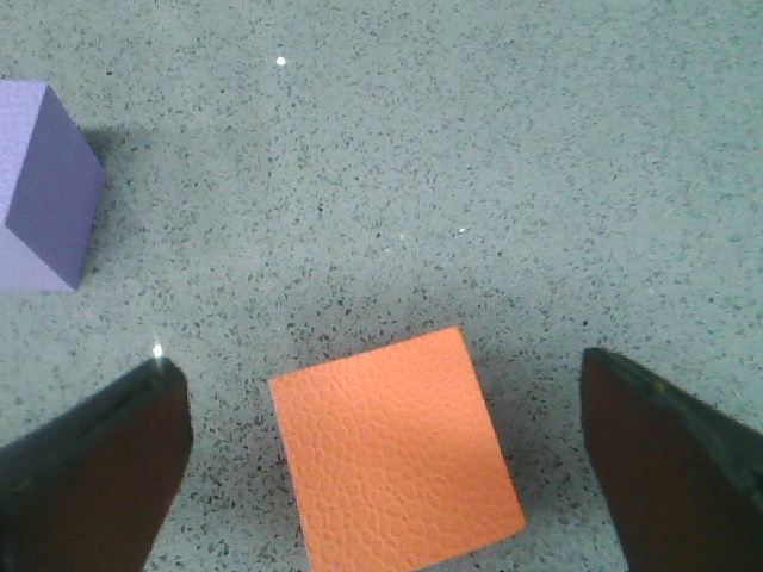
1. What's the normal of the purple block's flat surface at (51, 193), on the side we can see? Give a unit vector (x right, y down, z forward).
x=1.00, y=0.03, z=0.08
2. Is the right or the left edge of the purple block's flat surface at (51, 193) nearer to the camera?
the left edge
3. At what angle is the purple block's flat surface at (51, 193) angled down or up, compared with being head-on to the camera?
down by 2 degrees
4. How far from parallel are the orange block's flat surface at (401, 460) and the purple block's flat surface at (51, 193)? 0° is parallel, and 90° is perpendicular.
89 degrees
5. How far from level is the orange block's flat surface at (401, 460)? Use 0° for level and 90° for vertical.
2 degrees
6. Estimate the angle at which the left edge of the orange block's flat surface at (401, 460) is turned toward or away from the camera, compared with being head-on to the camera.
toward the camera by 5 degrees
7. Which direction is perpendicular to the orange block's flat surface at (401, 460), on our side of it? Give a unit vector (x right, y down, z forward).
x=0.06, y=-0.35, z=-0.94
